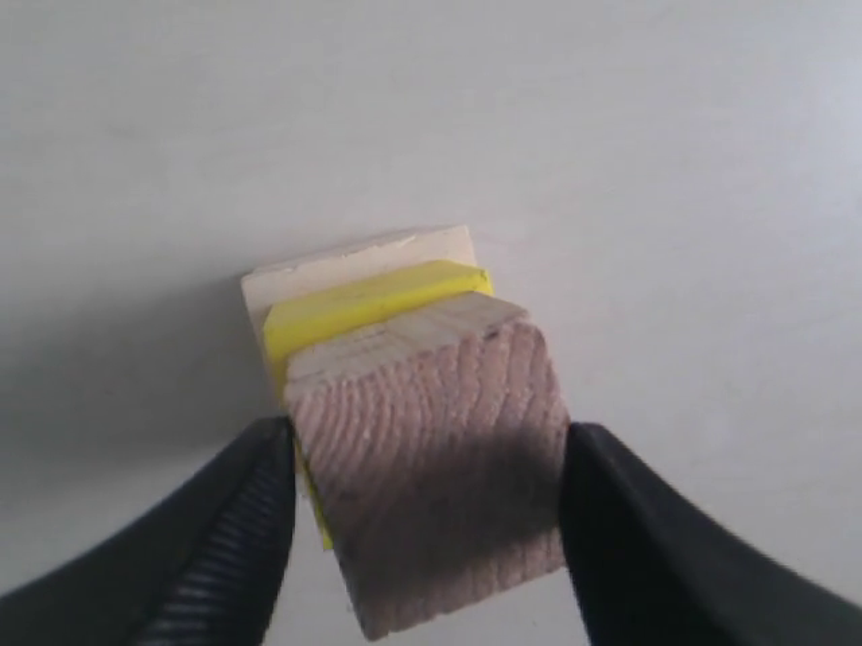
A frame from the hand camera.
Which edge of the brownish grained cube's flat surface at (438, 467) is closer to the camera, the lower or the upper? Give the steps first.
Normal (right, down, forward): (0.13, 0.13, -0.98)
Result: The upper edge

